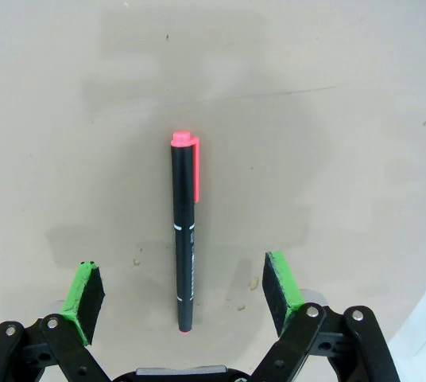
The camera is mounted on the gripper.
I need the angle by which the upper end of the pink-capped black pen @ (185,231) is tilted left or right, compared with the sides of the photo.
0°

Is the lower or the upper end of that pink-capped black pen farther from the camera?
The lower end

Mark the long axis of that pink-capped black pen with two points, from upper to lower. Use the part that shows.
(184,131) and (185,332)

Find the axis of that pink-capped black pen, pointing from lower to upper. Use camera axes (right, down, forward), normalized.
[0.03, -0.92, -0.39]

